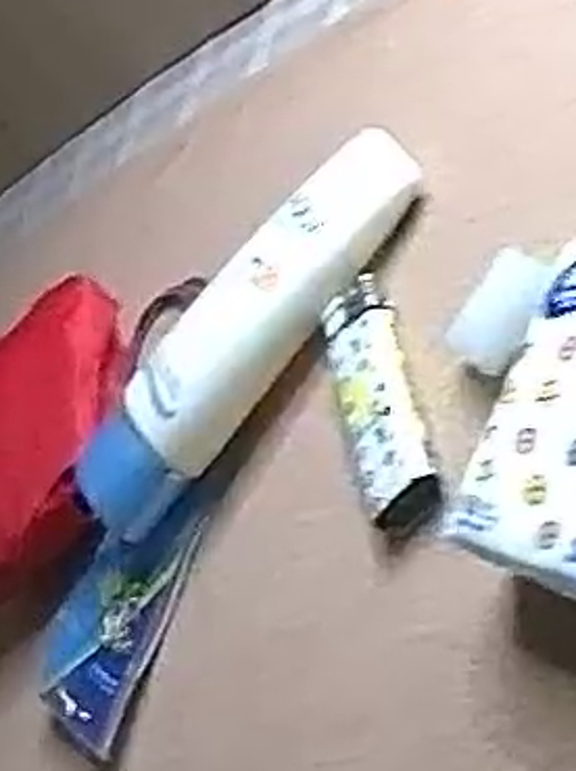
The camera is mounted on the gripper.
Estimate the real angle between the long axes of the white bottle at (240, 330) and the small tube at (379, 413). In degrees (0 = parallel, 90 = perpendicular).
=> 73°
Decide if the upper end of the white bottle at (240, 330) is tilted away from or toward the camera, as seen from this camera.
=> toward
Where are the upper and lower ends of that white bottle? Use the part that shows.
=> (403, 150) and (92, 519)
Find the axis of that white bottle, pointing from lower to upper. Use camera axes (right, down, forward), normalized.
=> (0.66, -0.73, -0.16)
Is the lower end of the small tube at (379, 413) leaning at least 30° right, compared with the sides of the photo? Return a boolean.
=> false
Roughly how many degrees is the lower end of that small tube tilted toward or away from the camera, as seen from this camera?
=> toward by 44°
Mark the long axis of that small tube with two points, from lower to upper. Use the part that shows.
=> (416, 538) and (346, 287)
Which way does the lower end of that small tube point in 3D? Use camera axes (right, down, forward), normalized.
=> (0.16, 0.69, -0.71)
